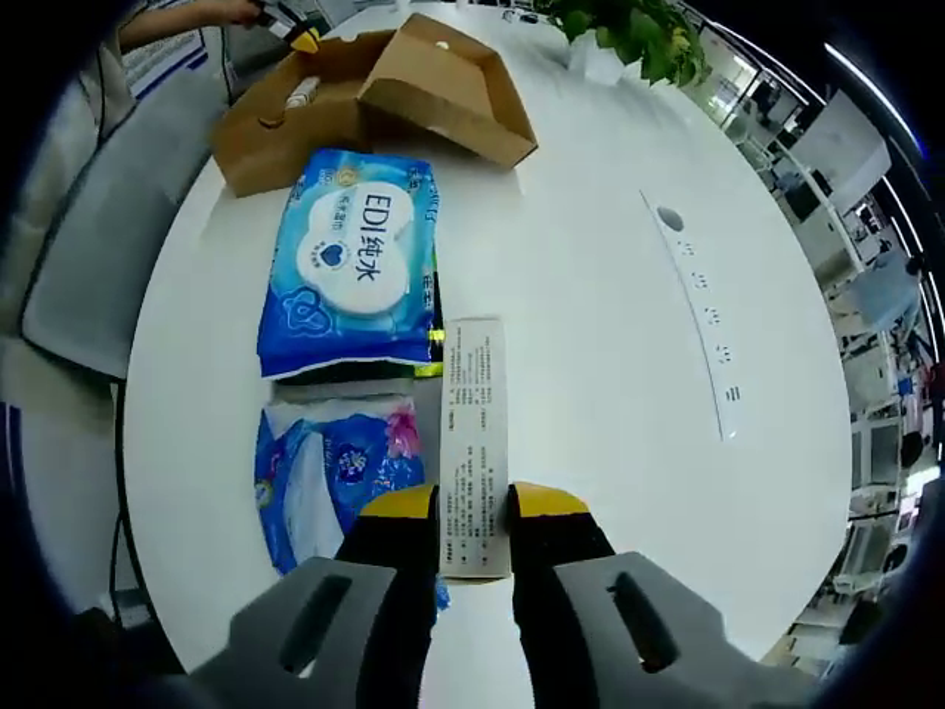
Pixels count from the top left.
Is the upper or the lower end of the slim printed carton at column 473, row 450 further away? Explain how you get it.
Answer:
Ends: upper column 472, row 318; lower column 474, row 580
Axis, lower to upper (right, down, forward): [0.00, -0.86, 0.51]
Result: the upper end
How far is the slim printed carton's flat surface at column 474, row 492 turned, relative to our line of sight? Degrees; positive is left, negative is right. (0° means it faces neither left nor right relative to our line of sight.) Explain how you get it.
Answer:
Normal (right, down, forward): [-0.06, -0.52, -0.85]
Result: 3
